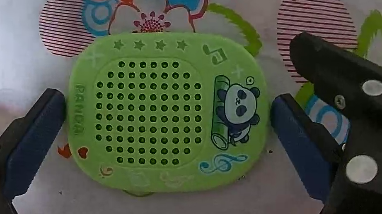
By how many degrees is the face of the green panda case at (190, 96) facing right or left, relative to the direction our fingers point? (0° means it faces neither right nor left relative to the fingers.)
2° left
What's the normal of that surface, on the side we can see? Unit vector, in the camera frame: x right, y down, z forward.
[0.08, 0.00, -1.00]
